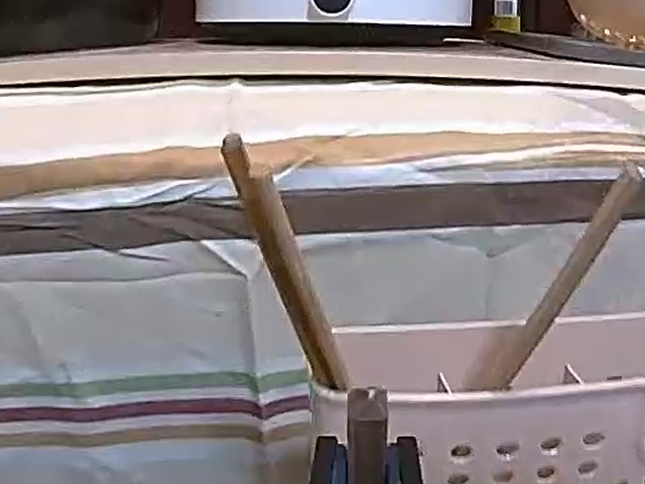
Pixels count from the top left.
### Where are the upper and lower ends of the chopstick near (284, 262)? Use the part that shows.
(231, 133) and (339, 391)

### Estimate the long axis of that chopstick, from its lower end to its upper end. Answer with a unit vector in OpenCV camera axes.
[-0.32, -0.83, -0.45]

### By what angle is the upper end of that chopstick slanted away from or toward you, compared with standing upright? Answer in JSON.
{"direction": "toward", "degrees": 9}

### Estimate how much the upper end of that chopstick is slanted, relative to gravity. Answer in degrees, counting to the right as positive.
-19

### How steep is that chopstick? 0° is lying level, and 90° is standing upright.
69 degrees

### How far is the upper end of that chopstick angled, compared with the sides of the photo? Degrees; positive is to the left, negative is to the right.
23

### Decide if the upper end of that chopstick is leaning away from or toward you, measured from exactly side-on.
Toward

